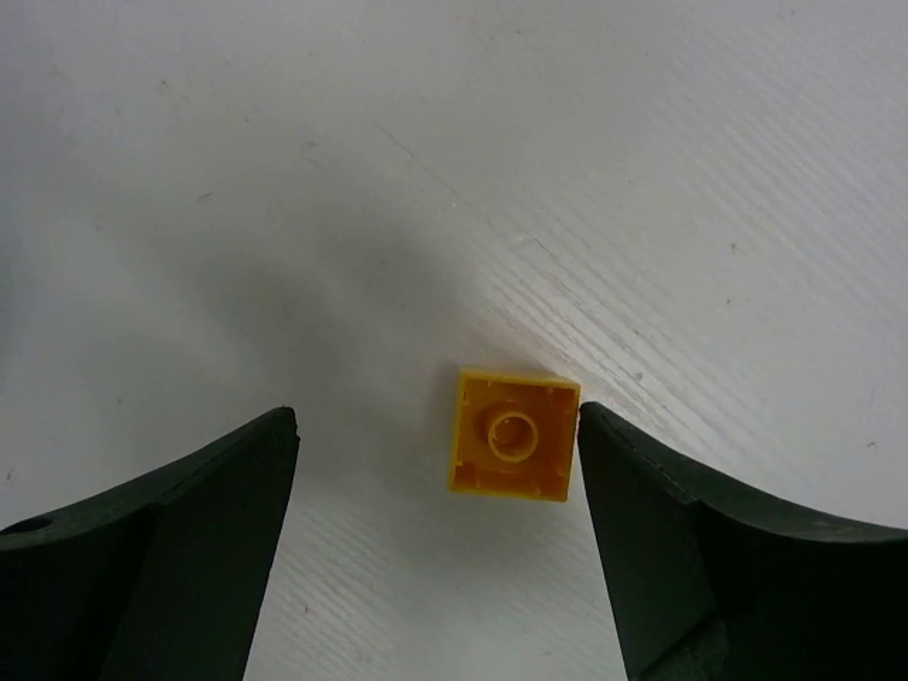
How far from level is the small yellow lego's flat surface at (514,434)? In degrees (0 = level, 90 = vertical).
11°

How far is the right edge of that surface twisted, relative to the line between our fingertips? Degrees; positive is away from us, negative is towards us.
-8

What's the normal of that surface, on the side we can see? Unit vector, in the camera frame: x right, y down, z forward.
x=-0.14, y=-0.03, z=-0.99

